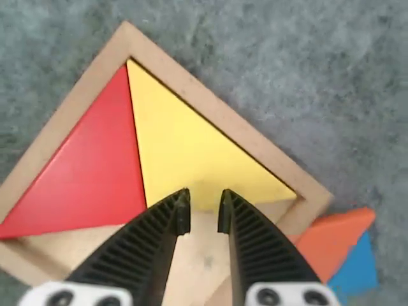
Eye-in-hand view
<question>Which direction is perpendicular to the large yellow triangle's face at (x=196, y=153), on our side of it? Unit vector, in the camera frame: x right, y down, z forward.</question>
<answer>[0.04, 0.17, -0.98]</answer>
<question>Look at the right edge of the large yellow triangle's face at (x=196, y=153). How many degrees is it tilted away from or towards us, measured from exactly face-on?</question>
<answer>1° away</answer>
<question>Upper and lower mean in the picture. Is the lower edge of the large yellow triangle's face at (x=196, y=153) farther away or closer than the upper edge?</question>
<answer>farther away</answer>
